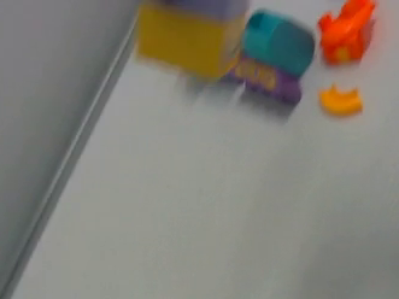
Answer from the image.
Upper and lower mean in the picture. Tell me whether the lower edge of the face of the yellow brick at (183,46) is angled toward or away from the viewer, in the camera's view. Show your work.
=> Normal (right, down, forward): (-0.25, 0.32, -0.91)
Result: away from the viewer
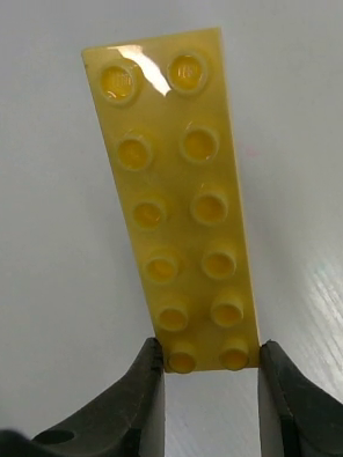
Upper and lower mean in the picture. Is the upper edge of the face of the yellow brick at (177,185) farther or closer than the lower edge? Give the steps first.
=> Normal (right, down, forward): (-0.08, 0.34, -0.94)
Result: closer
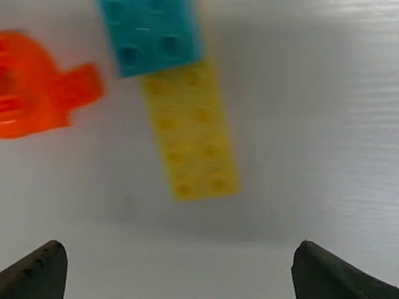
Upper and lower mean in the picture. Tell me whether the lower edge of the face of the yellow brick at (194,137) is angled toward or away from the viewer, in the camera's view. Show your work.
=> Normal (right, down, forward): (-0.16, 0.38, -0.91)
Result: away from the viewer
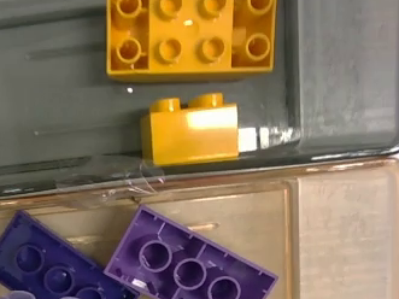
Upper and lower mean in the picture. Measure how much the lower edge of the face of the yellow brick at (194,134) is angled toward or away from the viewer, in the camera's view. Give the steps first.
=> Normal (right, down, forward): (0.20, -0.12, -0.97)
Result: 9 deg toward the viewer
